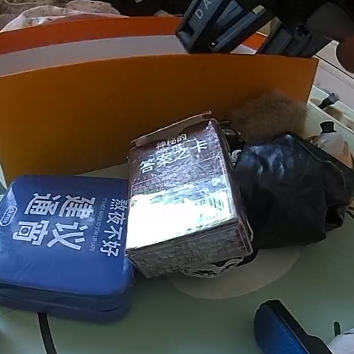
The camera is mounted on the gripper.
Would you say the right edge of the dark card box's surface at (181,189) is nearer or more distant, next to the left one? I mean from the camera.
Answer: nearer
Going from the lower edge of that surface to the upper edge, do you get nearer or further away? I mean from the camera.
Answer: further away
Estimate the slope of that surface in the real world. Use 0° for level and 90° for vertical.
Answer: 25°
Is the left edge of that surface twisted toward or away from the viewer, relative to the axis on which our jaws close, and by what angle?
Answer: away by 25°
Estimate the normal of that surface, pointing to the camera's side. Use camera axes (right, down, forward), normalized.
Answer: x=-0.29, y=-0.71, z=-0.64
